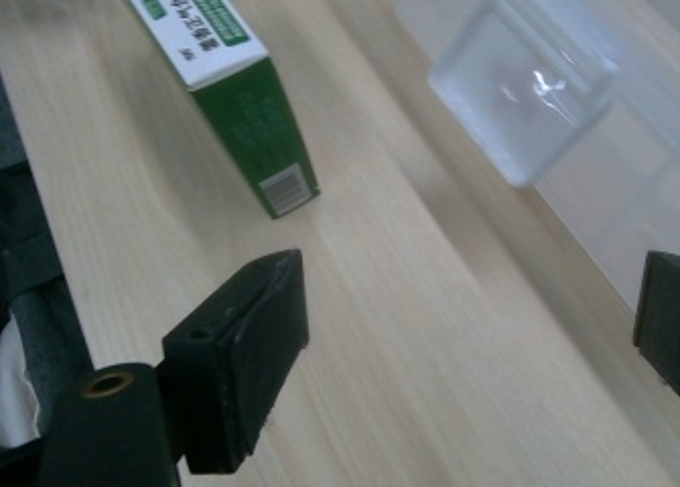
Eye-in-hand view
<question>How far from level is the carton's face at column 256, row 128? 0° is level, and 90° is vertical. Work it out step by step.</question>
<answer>Normal (right, down, forward): [0.52, 0.78, -0.36]
Up: [-0.10, -0.37, -0.93]
Result: 90 deg.</answer>
